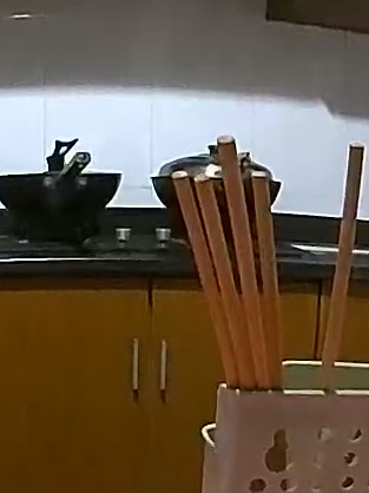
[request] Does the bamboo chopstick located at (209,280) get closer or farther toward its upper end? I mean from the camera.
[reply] closer
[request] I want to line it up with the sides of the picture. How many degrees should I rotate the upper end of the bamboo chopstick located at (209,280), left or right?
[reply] turn it 15° right
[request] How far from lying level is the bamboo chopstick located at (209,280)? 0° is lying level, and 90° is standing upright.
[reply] 57°
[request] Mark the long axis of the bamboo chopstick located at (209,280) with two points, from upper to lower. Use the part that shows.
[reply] (180,176) and (235,385)
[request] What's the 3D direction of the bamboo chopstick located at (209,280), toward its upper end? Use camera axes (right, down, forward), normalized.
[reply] (-0.23, -0.83, -0.51)
